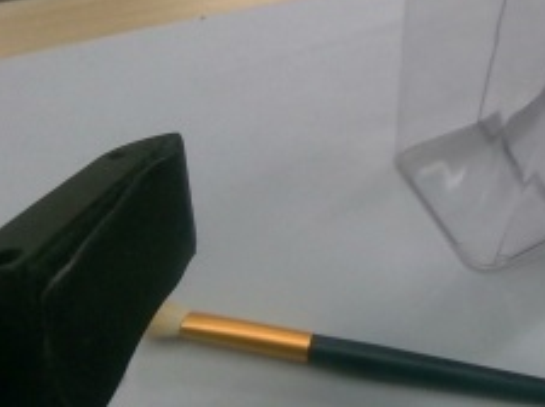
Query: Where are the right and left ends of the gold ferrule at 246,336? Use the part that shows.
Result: 309,348 and 182,322
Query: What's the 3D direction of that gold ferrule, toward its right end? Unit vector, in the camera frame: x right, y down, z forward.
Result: x=0.94, y=0.19, z=-0.29
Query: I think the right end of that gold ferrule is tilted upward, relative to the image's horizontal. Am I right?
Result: no
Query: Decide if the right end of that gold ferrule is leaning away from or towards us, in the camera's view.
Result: towards us
